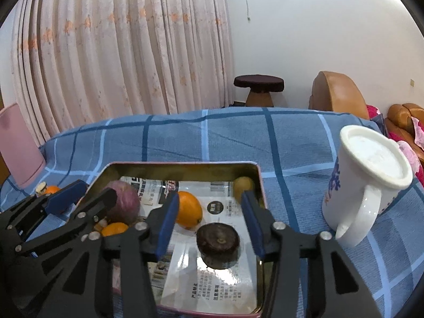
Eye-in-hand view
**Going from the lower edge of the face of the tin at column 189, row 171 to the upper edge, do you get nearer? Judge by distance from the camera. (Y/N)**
Y

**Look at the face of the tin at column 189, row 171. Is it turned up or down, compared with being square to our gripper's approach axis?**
Down.

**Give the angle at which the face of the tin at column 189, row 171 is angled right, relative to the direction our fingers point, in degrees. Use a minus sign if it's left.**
-6

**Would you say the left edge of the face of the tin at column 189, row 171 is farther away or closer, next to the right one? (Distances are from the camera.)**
Farther away.

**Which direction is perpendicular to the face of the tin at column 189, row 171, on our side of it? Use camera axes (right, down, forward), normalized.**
(-0.08, 0.65, -0.75)

